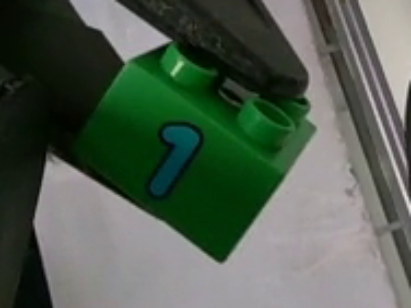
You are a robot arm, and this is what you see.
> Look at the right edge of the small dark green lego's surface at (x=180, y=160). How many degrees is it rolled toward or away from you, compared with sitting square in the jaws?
Toward by 12 degrees.
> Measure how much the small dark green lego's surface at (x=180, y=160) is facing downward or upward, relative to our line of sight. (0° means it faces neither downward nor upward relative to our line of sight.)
Down by 15 degrees.
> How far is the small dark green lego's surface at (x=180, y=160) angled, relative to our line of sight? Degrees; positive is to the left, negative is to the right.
18
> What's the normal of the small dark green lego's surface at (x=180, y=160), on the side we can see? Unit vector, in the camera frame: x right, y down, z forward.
(-0.27, 0.23, -0.93)
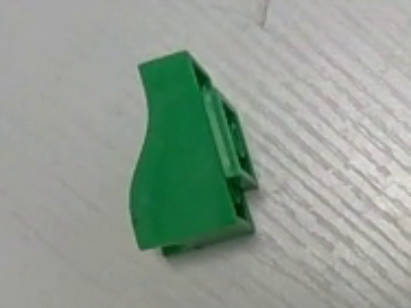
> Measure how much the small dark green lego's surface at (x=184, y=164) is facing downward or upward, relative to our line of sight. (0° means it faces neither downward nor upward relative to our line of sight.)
Up by 9 degrees.
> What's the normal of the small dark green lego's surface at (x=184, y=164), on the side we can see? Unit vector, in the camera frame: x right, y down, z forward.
(-0.29, -0.16, -0.94)
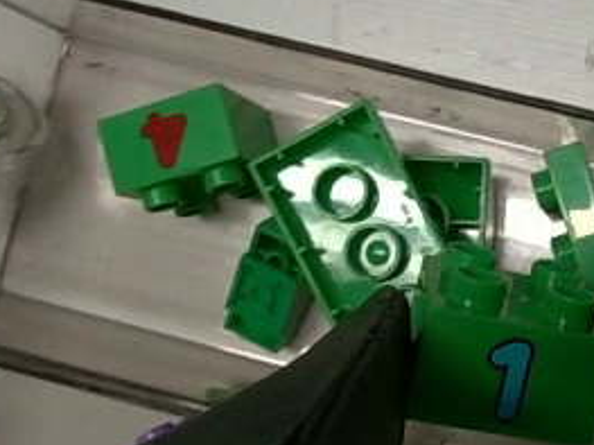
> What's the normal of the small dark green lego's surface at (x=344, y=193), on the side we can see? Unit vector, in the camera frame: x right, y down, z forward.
(-0.32, -0.04, -0.95)
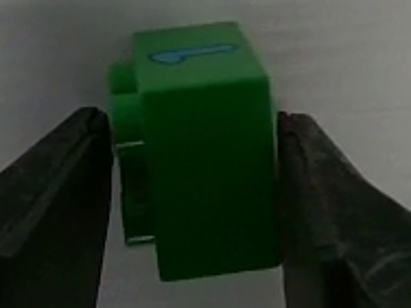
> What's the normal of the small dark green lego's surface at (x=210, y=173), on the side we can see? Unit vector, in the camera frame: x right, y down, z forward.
(0.10, 0.40, -0.91)
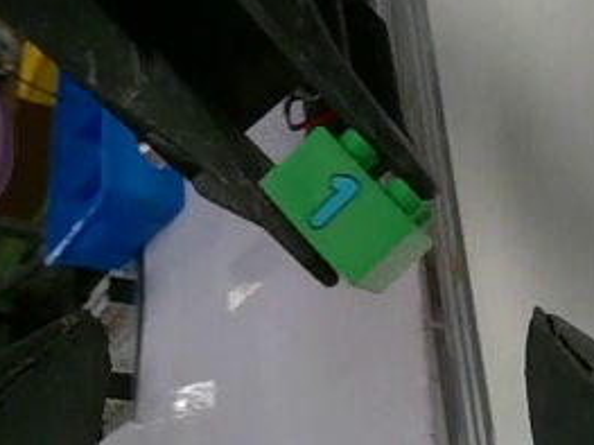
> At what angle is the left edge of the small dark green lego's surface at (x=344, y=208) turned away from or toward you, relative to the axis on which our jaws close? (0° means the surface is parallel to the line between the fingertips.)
Away by 13 degrees.
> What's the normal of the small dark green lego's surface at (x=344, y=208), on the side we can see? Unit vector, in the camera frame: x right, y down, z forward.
(-0.28, -0.20, -0.94)
